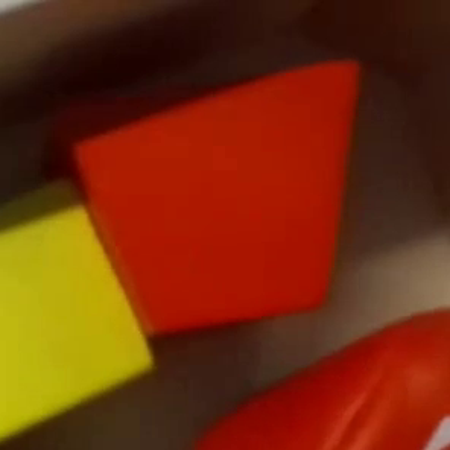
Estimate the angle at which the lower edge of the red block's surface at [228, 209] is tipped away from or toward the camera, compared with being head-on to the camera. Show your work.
Normal (right, down, forward): (0.26, 0.01, -0.97)
Result: 0 deg
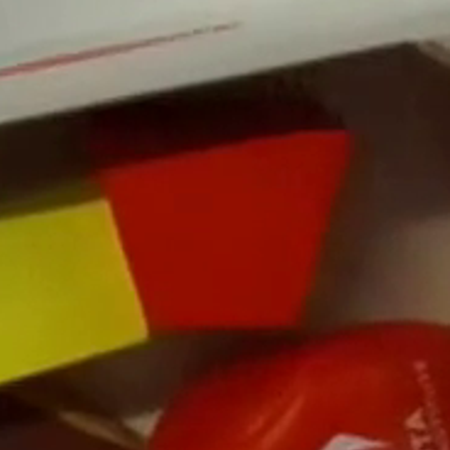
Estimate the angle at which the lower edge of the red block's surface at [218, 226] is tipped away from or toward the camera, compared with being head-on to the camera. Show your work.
Normal (right, down, forward): (0.11, 0.29, -0.95)
Result: Away from the camera by 17 deg
